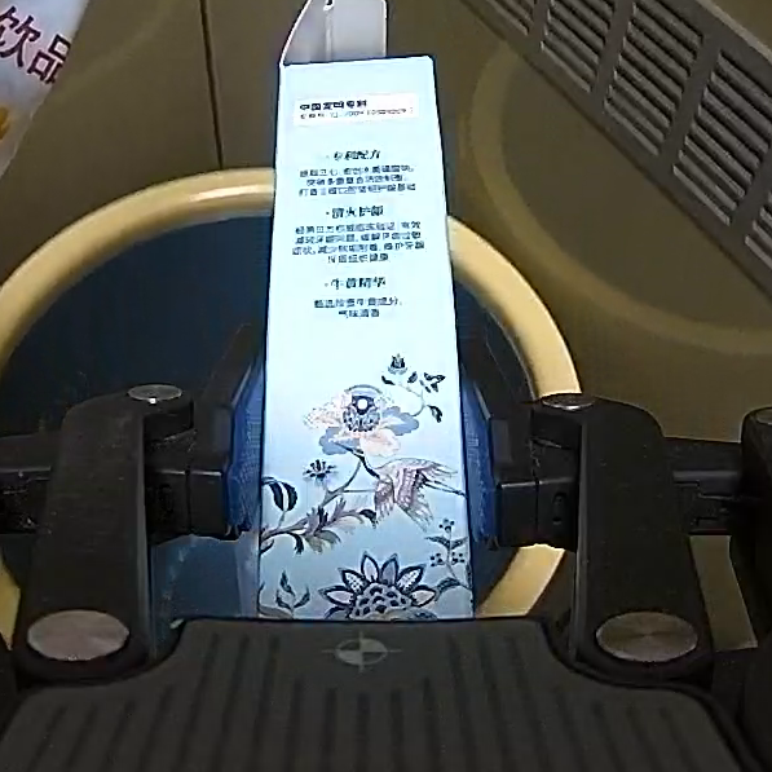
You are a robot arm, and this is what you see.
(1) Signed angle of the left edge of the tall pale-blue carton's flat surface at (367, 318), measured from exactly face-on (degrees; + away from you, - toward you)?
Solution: 7
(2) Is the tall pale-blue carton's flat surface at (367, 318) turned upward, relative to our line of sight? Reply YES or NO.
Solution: YES
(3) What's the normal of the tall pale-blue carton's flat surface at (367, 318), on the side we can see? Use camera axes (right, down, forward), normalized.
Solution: [-0.09, -0.46, -0.88]
